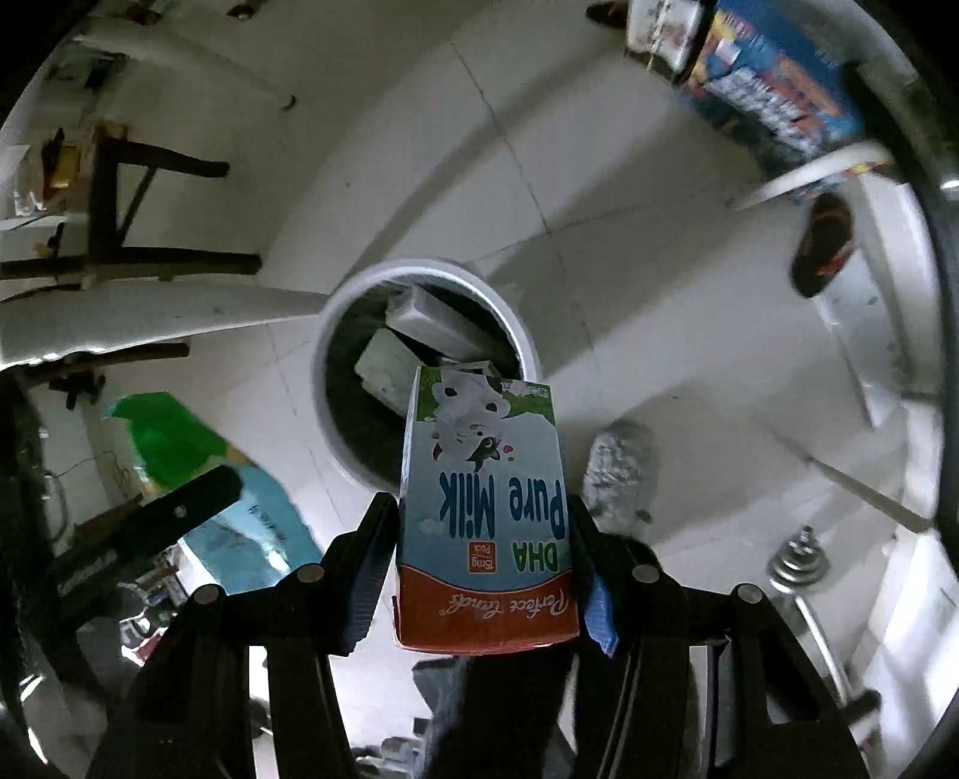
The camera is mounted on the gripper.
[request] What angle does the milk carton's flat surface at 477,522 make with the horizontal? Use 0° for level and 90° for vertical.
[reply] 51 degrees
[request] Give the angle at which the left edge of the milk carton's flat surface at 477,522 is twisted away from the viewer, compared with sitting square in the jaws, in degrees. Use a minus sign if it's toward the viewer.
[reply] -10
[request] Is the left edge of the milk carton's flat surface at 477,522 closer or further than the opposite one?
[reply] Closer
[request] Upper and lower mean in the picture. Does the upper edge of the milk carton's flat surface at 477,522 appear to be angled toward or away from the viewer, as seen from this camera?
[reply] Away
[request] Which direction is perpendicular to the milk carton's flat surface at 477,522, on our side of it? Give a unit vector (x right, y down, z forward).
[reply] (0.19, -0.55, -0.81)
